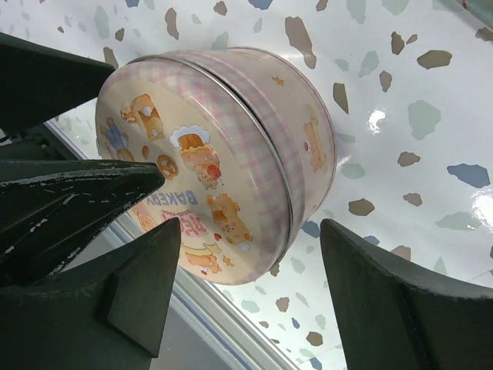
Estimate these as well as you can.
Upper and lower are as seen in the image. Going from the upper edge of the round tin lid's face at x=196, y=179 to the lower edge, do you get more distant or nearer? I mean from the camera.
more distant
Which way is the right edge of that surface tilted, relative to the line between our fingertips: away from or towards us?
towards us
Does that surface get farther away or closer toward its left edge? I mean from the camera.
farther away
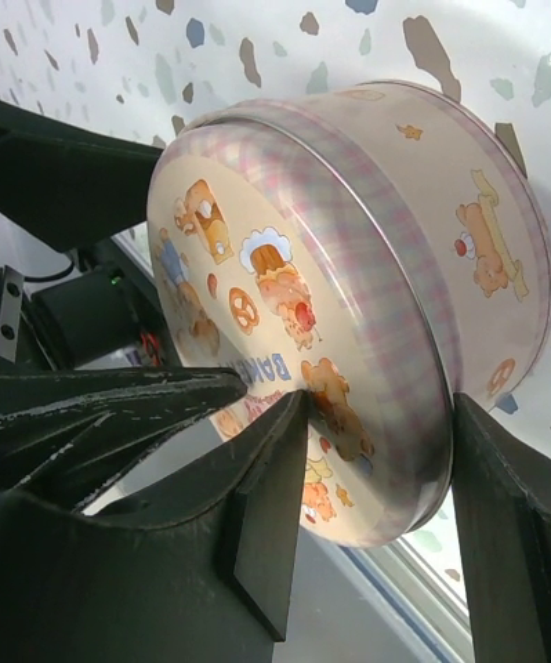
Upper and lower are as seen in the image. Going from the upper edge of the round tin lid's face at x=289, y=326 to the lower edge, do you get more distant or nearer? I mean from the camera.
more distant
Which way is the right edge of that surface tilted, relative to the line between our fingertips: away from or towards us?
towards us
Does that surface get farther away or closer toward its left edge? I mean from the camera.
farther away
